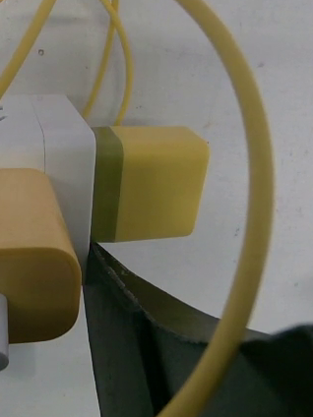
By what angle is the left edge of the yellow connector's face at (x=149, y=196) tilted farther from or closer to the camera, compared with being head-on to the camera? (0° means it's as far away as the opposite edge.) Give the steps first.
Normal (right, down, forward): x=0.39, y=0.42, z=-0.82
Result: closer to the camera by 25°

